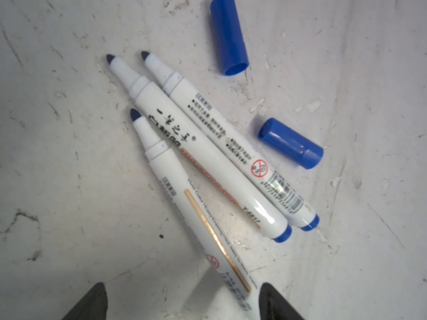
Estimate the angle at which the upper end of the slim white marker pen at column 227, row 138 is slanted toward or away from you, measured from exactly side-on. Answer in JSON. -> {"direction": "toward", "degrees": 12}
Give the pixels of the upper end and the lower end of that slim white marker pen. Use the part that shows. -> column 142, row 51 and column 314, row 227
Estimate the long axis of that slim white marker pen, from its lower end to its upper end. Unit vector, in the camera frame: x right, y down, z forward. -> x=-0.72, y=-0.67, z=-0.17
